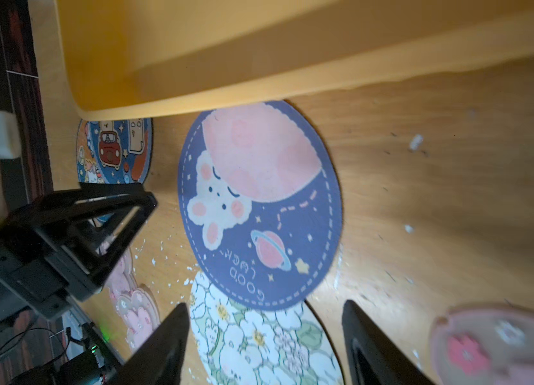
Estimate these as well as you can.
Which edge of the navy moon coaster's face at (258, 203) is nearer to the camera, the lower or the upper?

upper

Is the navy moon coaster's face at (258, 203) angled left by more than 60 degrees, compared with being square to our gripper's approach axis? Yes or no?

no

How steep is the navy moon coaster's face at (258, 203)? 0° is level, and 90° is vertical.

0 degrees

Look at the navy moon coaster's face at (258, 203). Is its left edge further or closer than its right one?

further

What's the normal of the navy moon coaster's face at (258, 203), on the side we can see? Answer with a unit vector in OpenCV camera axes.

[-0.54, 0.14, -0.83]

